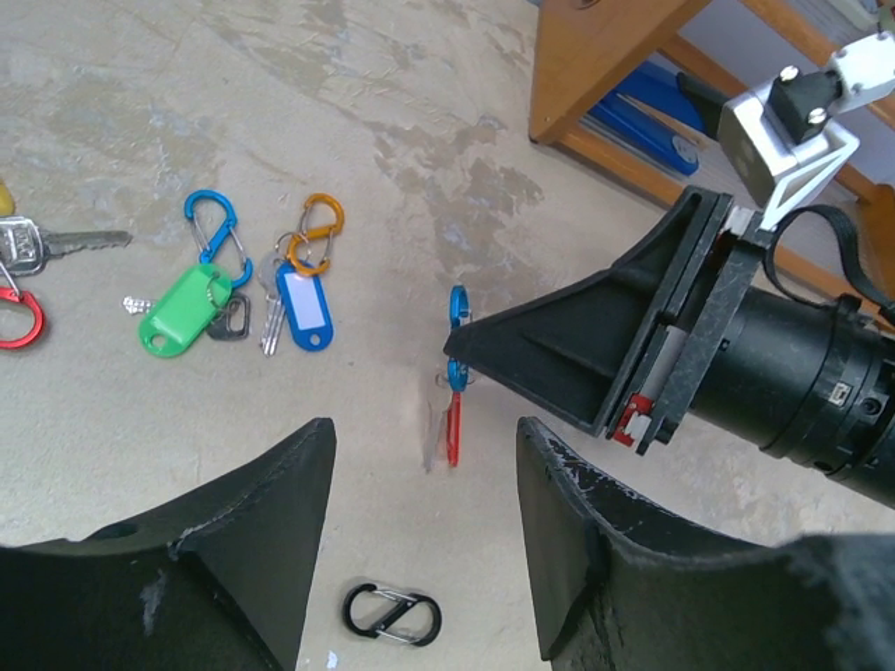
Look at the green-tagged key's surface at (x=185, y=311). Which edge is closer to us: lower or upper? the lower edge
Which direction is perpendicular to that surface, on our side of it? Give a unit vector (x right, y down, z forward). [0.40, -0.19, -0.90]
